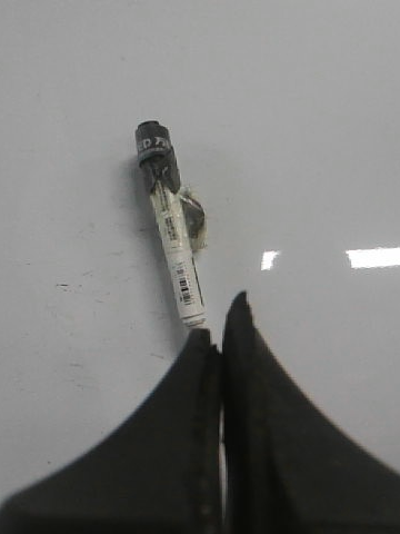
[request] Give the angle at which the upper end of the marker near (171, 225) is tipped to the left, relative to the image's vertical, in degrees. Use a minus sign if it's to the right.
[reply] 13
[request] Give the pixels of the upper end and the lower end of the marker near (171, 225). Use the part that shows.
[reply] (148, 121) and (195, 327)
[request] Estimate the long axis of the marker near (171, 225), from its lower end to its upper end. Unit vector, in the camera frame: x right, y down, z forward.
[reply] x=-0.22, y=-0.97, z=-0.02
